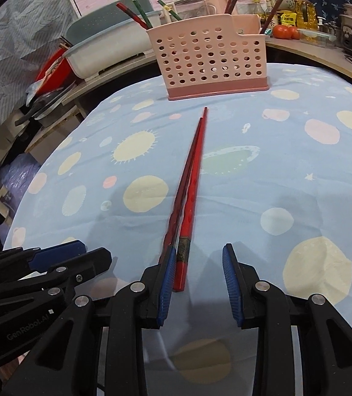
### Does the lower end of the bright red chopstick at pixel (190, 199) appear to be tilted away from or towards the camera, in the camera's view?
towards the camera

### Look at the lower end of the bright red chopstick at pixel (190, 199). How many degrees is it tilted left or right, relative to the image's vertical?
left by 9 deg

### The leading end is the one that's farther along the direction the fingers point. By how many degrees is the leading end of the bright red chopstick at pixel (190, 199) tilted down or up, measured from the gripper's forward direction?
up by 41 deg

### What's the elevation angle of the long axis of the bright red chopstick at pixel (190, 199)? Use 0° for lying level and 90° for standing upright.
0 deg

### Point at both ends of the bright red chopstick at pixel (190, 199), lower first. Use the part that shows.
(177, 291) and (206, 107)

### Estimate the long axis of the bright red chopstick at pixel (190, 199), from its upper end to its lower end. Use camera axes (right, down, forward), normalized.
x=-0.17, y=0.80, z=-0.57

